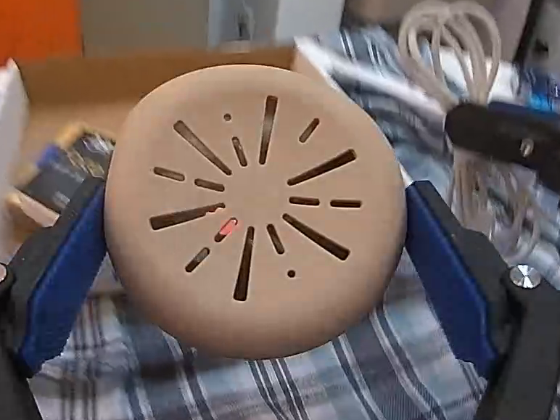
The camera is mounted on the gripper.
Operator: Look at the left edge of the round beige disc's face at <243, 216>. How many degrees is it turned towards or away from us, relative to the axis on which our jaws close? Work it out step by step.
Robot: Normal (right, down, forward): x=0.12, y=-0.34, z=-0.93
Line between the fingertips: x=1.00, y=-0.01, z=0.07
Result: 3° towards
